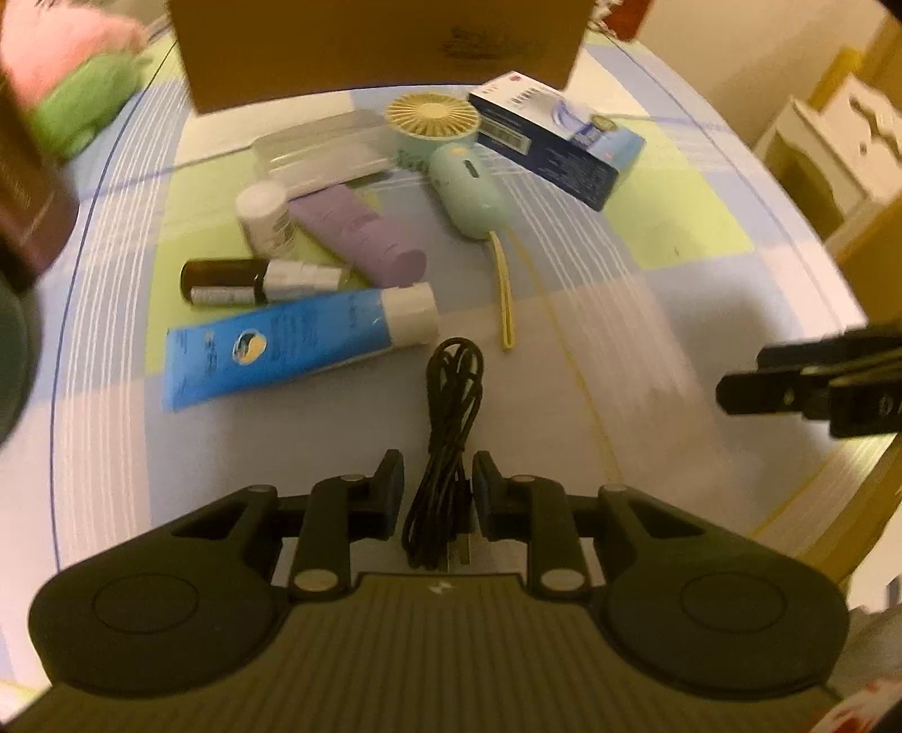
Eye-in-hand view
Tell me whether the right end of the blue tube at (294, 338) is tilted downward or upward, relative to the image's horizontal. Up.
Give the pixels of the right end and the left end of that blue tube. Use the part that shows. (435, 304) and (155, 377)
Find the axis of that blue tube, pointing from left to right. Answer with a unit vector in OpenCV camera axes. x=0.98, y=-0.22, z=0.00
